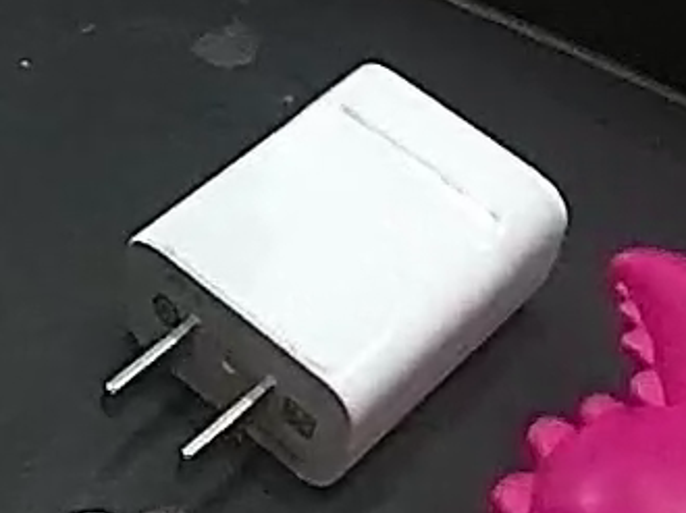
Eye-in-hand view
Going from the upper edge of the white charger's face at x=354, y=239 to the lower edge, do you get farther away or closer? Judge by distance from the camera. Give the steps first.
Normal (right, down, forward): [0.16, -0.63, -0.76]
Result: Closer
